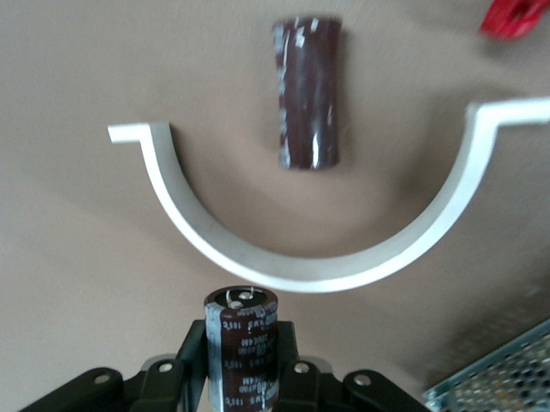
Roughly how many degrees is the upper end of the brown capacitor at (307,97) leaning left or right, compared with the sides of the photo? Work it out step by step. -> Ends: upper (301,16); lower (312,168)
Result: 4 deg left
